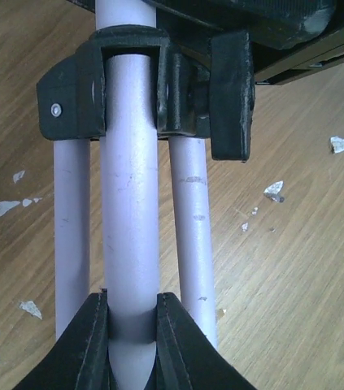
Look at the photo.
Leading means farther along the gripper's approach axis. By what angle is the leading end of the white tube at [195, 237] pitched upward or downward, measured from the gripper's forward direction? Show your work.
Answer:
Ends: upper [187, 135]; lower [203, 348]
Axis, lower to upper (right, down, forward): x=-0.08, y=-1.00, z=-0.01
Fingers: x=-0.11, y=-0.42, z=0.90
Result: 65° up
